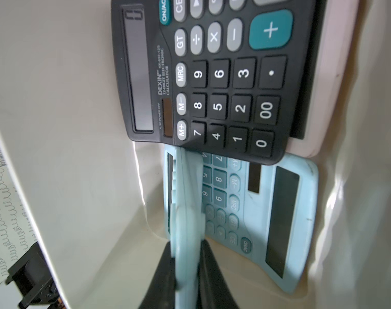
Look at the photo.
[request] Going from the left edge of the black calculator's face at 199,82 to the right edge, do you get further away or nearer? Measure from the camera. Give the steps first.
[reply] Normal (right, down, forward): [-0.49, 0.32, -0.81]
Result: Nearer
